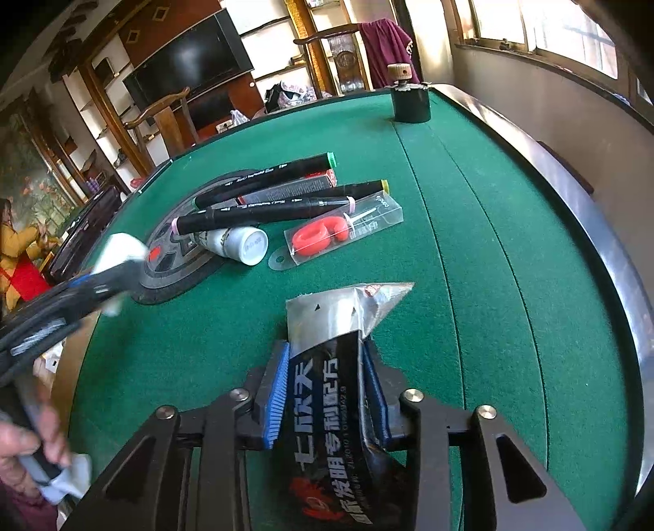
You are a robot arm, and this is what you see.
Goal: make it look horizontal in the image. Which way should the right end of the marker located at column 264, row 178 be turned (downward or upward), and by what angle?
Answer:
turn it down by 17°
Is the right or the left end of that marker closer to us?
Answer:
right
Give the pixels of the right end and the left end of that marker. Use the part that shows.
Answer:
column 335, row 160 and column 194, row 203
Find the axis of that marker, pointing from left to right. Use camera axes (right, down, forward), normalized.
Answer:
x=0.97, y=-0.17, z=-0.17
